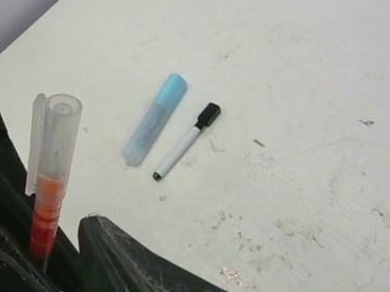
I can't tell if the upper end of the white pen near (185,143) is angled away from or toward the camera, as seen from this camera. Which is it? Away from the camera
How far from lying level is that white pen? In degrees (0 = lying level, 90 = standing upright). 4°
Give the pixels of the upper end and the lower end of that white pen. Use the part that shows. (217,105) and (154,179)
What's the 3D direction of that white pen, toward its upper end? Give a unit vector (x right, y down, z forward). (0.59, -0.75, 0.29)
